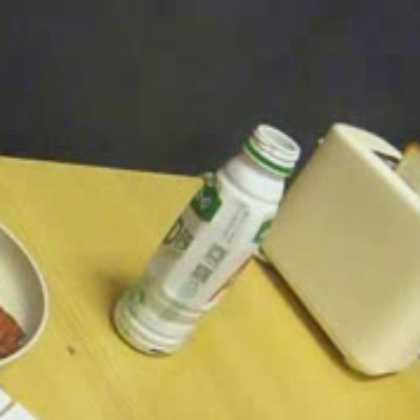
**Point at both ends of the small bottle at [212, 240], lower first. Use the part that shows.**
[131, 345] and [283, 131]

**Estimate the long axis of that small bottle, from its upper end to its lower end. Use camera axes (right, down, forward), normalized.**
(-0.52, 0.81, 0.27)

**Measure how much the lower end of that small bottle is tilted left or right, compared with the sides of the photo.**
35° left

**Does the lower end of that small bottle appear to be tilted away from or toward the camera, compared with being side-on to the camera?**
away from the camera

